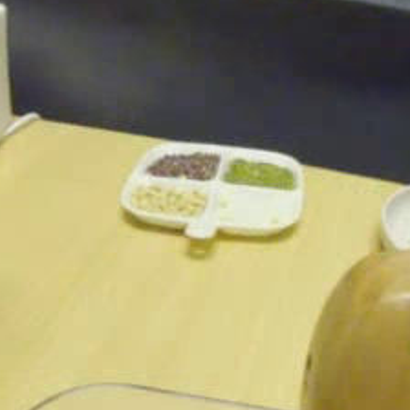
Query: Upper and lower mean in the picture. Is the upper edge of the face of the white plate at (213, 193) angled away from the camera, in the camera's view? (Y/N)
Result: Y
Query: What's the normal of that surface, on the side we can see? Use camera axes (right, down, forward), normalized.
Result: x=0.06, y=-0.85, z=-0.52
